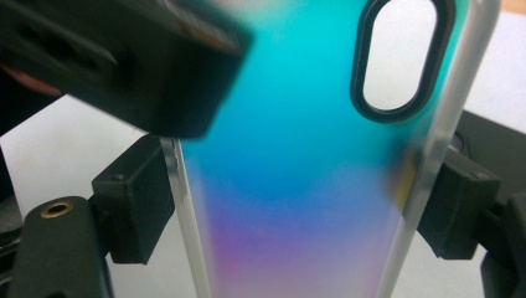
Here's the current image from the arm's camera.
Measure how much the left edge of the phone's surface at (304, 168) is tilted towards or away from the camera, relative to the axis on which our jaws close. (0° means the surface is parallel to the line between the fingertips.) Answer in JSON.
{"direction": "none", "degrees": 0}
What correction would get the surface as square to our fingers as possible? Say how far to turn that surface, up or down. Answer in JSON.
{"turn": "up", "degrees": 10}
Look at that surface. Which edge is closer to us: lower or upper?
The upper edge.
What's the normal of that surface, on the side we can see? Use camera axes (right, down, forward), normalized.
[0.01, 0.48, -0.88]
